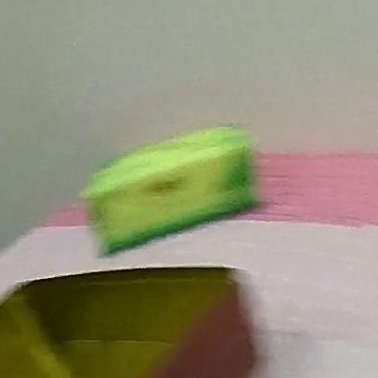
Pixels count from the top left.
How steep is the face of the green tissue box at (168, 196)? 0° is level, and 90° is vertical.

90 degrees.

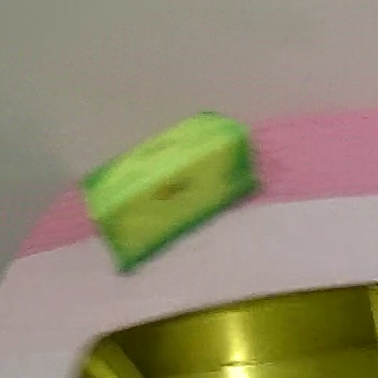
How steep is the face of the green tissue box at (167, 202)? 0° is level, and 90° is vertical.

90 degrees.

